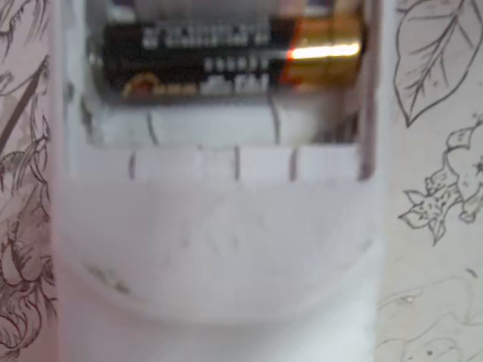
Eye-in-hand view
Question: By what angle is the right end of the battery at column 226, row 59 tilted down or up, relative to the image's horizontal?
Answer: 3° up

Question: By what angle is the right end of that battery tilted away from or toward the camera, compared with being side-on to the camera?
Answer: 0°

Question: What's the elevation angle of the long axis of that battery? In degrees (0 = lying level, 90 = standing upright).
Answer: 12°

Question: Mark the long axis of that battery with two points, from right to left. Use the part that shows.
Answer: column 363, row 51 and column 92, row 66

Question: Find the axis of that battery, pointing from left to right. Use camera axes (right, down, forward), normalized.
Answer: [1.00, -0.03, 0.03]

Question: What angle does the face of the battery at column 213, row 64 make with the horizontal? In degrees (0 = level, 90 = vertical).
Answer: 28°

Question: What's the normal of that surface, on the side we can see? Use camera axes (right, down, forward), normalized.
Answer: [0.03, 0.01, -1.00]

